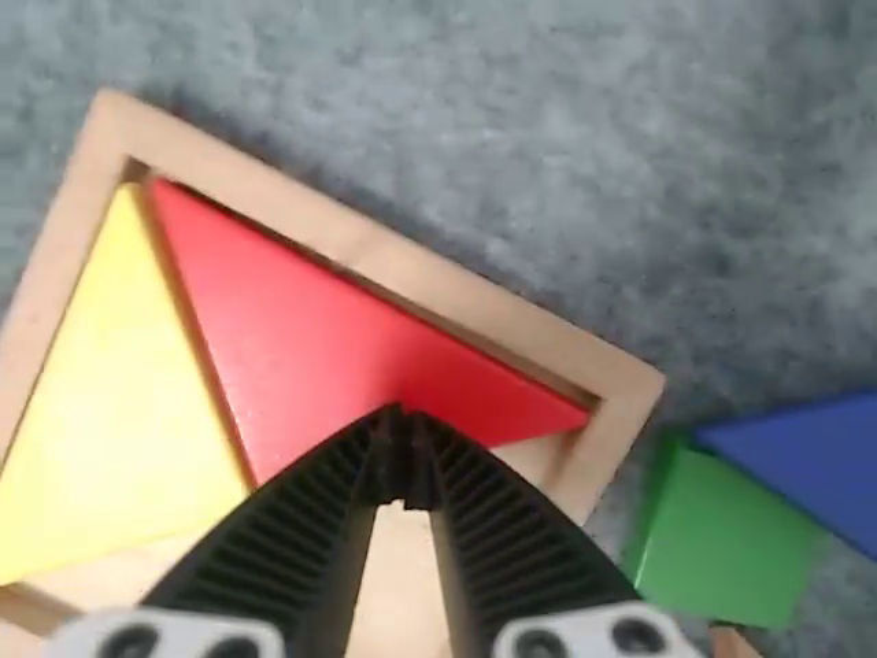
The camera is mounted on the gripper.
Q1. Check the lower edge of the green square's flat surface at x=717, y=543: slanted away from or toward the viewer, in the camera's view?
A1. away

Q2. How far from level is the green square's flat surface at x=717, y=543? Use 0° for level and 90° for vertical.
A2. 1 deg

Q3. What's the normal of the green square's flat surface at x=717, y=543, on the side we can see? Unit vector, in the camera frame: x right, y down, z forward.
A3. (-0.03, 0.17, -0.98)

